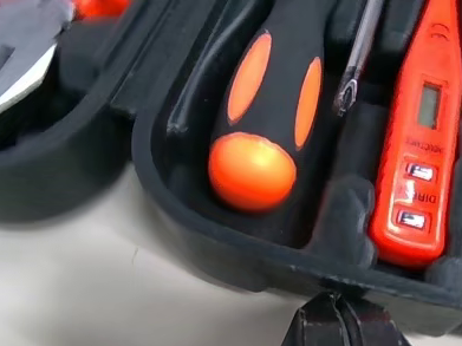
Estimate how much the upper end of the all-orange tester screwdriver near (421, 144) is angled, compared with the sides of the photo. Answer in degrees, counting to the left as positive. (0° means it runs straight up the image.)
-8
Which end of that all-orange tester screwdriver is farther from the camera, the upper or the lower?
The upper end.
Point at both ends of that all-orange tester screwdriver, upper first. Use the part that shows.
(442, 0) and (403, 267)
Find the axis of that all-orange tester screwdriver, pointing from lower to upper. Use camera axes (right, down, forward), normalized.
(0.29, -0.78, 0.56)
